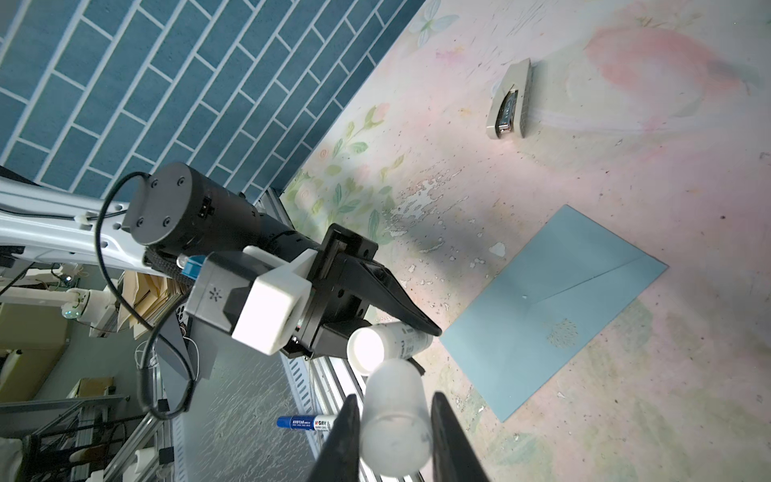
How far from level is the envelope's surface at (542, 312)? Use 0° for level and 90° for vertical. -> 1°.
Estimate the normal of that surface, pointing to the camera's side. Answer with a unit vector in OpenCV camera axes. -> x=-0.54, y=-0.34, z=-0.77
